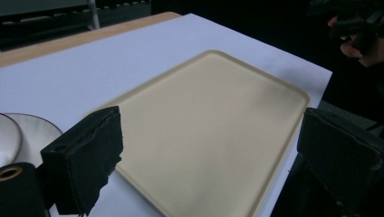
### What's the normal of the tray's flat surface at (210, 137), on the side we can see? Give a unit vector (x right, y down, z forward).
x=0.15, y=-0.72, z=-0.68

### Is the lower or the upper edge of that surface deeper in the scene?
upper

